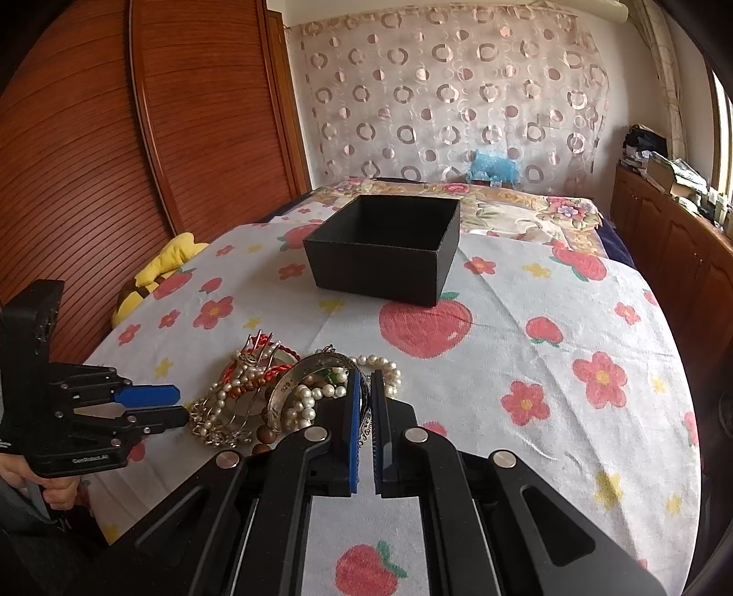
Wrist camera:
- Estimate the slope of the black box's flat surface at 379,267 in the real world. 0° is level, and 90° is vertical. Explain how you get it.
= Normal (right, down, forward): x=-0.41, y=0.61, z=-0.68
Up: x=-0.14, y=-0.77, z=-0.62
Result: 89°
